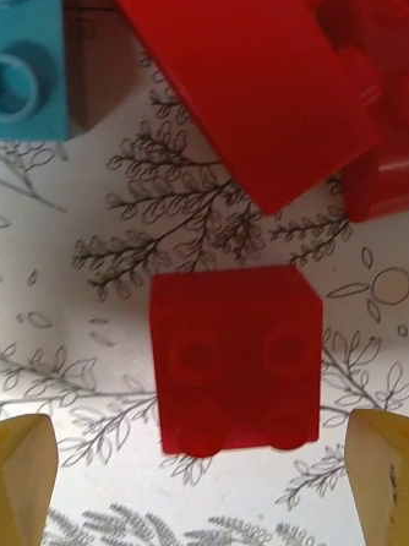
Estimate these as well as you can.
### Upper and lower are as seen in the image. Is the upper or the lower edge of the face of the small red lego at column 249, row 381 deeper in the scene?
Lower.

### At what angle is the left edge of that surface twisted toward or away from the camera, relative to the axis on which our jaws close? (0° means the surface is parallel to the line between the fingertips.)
3° toward.

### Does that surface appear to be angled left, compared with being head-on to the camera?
No.

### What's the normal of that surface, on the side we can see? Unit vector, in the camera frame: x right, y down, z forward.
(0.08, 0.34, -0.94)

